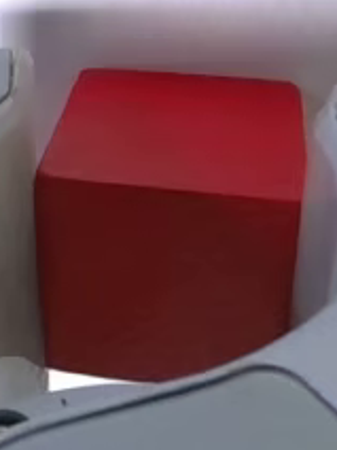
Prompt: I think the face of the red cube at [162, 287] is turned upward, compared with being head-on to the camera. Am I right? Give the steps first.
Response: Normal (right, down, forward): [-0.09, 0.49, -0.87]
Result: No

